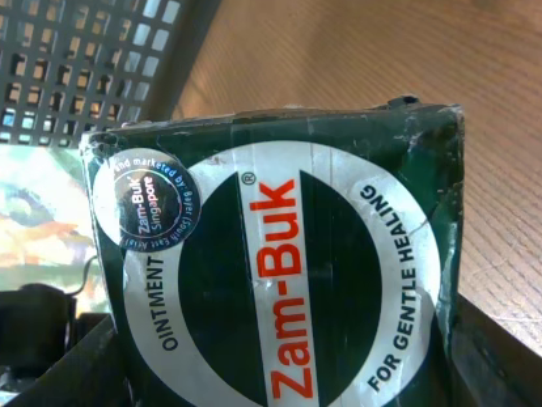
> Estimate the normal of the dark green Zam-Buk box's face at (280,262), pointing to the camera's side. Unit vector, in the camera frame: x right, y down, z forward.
[0.01, 0.28, -0.96]
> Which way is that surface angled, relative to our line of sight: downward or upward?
Down.
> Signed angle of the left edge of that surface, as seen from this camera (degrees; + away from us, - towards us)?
-2
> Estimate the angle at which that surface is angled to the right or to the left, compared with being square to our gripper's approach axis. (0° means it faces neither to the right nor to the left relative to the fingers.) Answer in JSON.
{"direction": "right", "degrees": 1}
